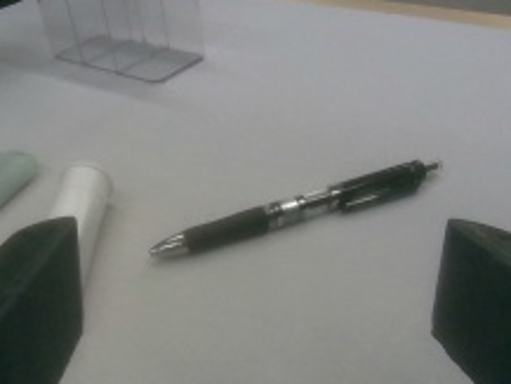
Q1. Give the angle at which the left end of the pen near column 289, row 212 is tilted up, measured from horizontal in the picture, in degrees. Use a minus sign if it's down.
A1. -16

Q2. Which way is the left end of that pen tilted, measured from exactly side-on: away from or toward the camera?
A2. Toward the camera.

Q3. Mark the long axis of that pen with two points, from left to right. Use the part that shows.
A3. column 150, row 252 and column 440, row 168

